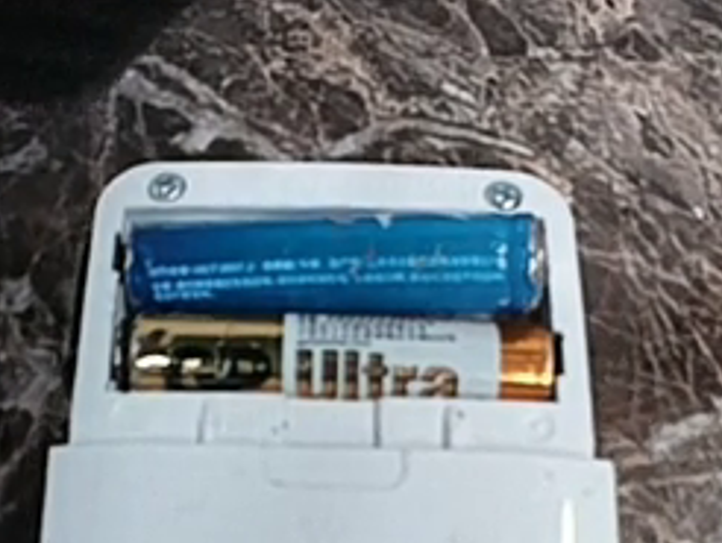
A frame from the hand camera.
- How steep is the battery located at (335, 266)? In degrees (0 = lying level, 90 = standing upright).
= 7°
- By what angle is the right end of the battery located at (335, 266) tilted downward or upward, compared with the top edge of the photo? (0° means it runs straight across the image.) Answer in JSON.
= {"direction": "up", "degrees": 3}
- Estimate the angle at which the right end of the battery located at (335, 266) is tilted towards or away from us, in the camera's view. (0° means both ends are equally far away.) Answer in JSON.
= {"direction": "towards", "degrees": 5}
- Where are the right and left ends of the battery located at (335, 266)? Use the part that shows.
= (544, 260) and (126, 282)
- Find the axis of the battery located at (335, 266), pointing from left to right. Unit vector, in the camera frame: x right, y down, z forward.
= x=1.00, y=-0.05, z=-0.05
